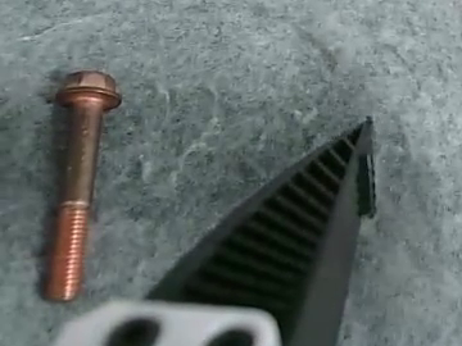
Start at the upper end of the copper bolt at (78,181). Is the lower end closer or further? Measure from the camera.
closer
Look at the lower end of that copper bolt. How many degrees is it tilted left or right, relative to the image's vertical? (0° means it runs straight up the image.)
left by 8 degrees
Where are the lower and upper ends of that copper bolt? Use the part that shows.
(62,300) and (95,71)
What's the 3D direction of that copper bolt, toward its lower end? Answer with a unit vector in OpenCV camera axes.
[-0.01, 0.97, -0.25]
